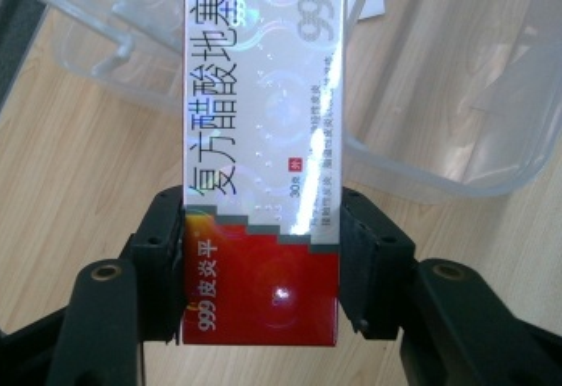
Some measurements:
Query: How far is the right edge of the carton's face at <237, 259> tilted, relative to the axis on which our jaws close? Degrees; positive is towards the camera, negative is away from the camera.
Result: 0
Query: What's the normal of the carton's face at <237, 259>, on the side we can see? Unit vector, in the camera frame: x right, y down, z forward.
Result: (0.16, 0.02, -0.99)
